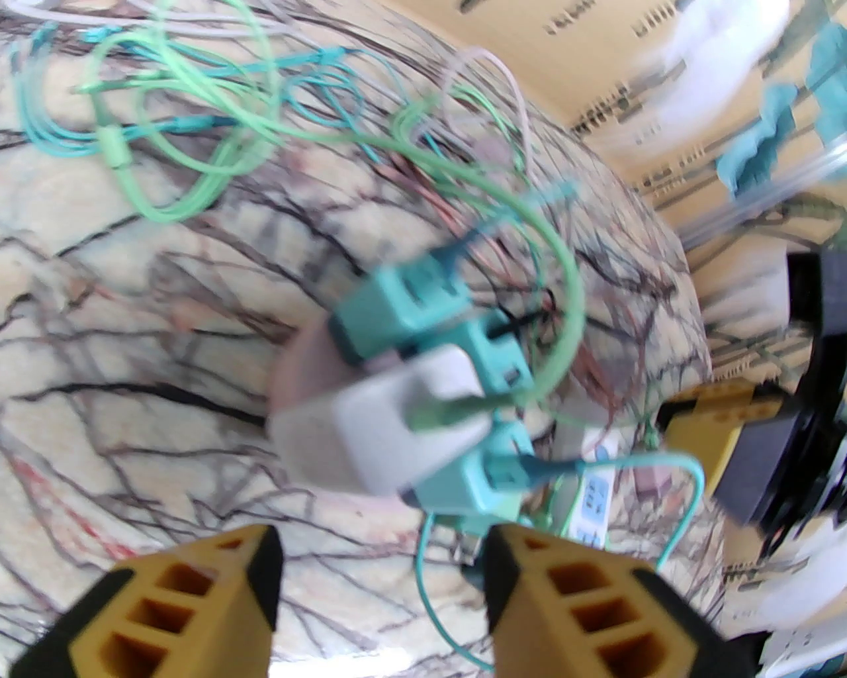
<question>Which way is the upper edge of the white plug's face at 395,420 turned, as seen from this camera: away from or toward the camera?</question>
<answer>Away</answer>
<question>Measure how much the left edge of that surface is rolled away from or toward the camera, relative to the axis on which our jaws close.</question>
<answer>Toward by 28 deg</answer>
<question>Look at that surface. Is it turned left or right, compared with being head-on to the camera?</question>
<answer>Right</answer>
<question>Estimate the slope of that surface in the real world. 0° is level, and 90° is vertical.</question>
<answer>2 deg</answer>
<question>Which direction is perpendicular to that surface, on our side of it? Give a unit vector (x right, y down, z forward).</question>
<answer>x=0.58, y=-0.27, z=-0.76</answer>
